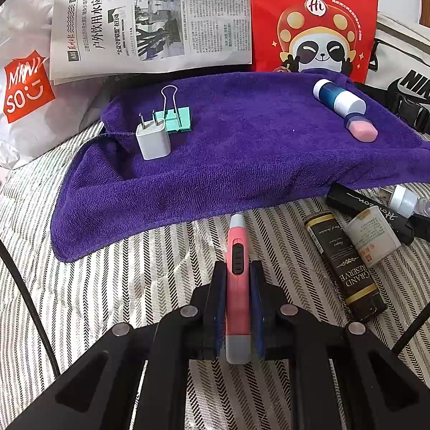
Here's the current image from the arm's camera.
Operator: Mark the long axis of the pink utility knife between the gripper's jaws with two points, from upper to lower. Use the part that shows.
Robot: (238, 213) and (237, 364)
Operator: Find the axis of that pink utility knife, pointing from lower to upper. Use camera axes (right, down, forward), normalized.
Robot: [0.06, -0.83, 0.55]
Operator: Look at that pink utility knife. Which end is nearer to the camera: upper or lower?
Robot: the lower end
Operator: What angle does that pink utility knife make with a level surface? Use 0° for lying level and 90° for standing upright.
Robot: 3 deg
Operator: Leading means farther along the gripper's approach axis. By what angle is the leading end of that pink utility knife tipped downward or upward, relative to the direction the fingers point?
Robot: upward by 40 deg
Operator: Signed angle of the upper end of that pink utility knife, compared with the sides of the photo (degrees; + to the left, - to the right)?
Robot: 0
